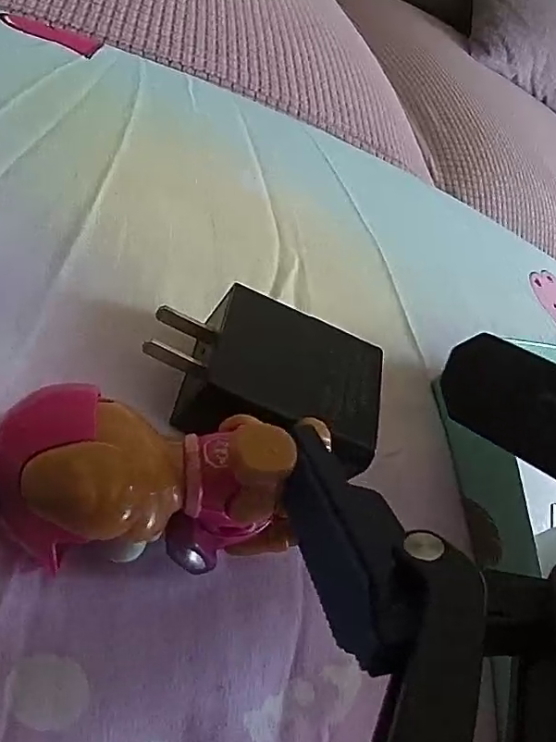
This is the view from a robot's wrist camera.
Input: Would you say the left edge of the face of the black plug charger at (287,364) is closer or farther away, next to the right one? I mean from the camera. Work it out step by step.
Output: Normal (right, down, forward): (0.47, -0.52, -0.72)
Result: closer
